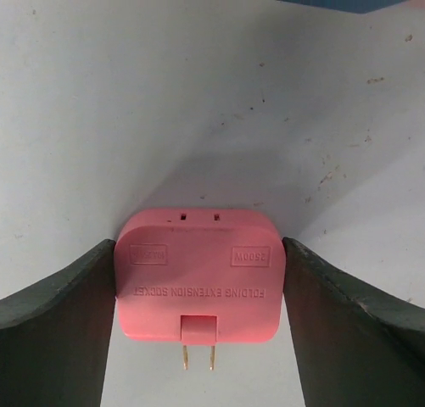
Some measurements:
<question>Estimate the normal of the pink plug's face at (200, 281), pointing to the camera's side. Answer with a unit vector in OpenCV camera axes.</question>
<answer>[0.03, 0.25, -0.97]</answer>
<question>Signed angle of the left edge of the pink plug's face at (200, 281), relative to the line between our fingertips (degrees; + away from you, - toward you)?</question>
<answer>0</answer>
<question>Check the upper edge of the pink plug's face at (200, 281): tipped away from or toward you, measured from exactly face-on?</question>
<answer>Toward.</answer>
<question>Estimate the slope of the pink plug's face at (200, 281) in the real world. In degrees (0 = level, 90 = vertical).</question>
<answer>6°.</answer>
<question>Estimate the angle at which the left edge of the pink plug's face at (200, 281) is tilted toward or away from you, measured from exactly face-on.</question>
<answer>0°.</answer>
